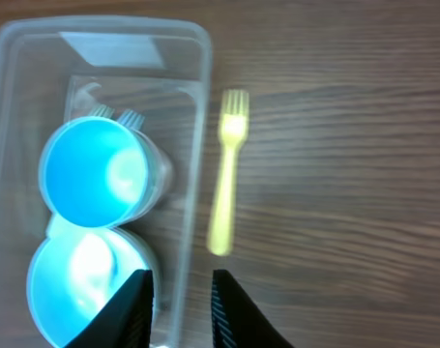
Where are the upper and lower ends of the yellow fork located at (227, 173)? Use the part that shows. (237, 89) and (218, 255)
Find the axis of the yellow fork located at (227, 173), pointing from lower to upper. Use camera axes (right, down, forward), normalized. (0.11, -0.99, 0.01)
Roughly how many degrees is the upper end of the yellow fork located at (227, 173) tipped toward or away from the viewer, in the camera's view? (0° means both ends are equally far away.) 1 degree away
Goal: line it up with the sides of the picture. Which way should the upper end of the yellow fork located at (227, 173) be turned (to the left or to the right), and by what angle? turn it 7 degrees left
